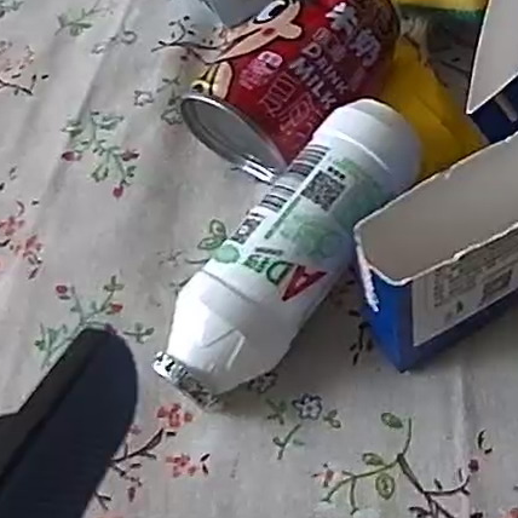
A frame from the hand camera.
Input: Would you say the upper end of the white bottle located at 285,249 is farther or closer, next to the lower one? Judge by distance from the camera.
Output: Farther.
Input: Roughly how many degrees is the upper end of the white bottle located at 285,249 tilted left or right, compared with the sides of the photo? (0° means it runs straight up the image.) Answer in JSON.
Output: {"direction": "right", "degrees": 37}
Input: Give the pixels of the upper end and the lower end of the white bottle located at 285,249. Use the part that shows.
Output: 392,108 and 180,390
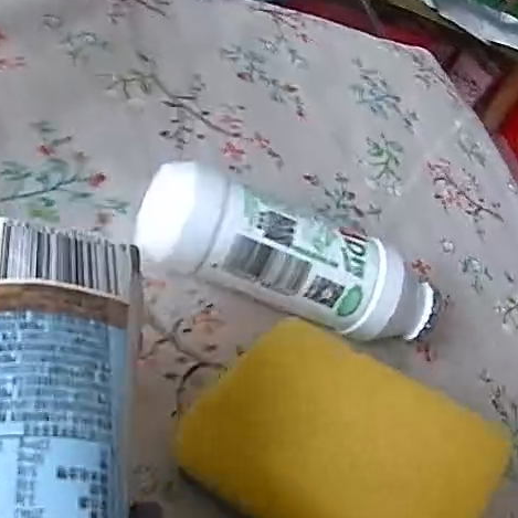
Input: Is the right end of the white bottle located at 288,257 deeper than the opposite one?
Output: Yes.
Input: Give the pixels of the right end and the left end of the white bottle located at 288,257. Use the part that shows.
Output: 431,321 and 142,199
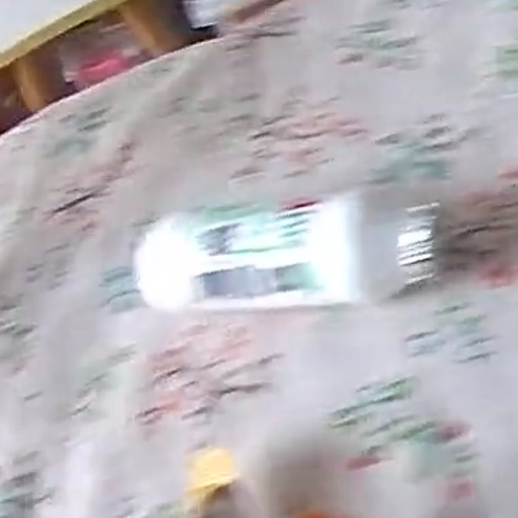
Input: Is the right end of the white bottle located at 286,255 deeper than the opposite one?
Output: No.
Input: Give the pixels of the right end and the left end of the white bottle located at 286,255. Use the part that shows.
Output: 438,245 and 136,267
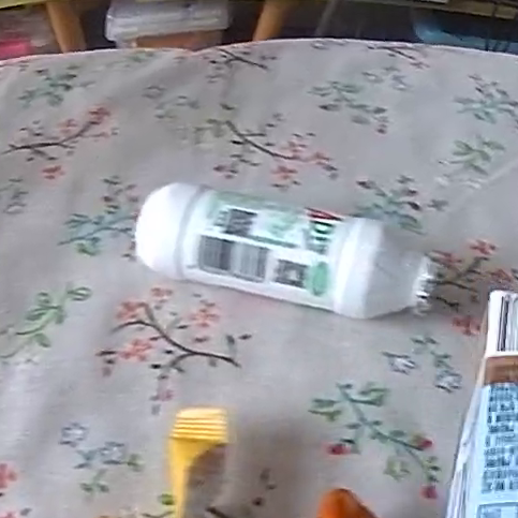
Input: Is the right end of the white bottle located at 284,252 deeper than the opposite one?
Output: No.
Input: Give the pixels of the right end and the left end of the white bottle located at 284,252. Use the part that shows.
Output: 433,289 and 137,221
